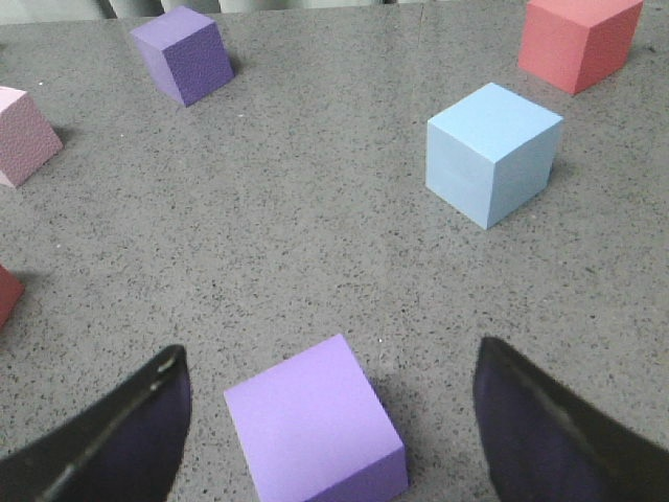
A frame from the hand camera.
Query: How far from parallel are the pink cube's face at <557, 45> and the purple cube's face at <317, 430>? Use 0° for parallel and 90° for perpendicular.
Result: 90 degrees
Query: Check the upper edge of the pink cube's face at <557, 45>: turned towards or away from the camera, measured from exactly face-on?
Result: Towards
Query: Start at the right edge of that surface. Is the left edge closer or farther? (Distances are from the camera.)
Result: Farther
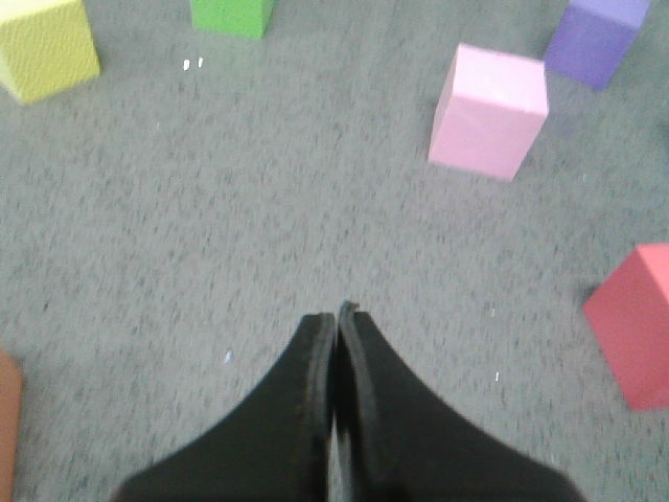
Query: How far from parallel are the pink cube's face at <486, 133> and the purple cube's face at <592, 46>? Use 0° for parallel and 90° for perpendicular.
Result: 20 degrees
